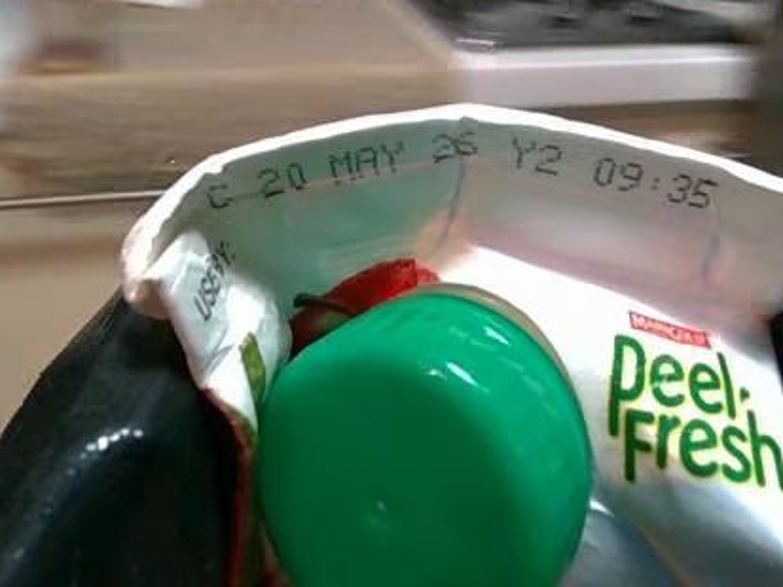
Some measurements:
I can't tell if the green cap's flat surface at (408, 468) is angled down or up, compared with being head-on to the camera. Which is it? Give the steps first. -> Normal (right, down, forward): [-0.31, 0.24, -0.92]
Result: Down
